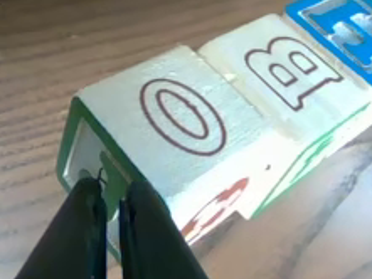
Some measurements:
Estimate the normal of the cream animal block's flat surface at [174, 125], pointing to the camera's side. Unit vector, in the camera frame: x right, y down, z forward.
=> [0.29, -0.50, -0.82]
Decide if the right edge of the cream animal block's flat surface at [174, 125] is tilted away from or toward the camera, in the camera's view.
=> Away from the camera
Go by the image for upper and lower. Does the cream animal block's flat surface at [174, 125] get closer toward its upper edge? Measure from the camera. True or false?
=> False
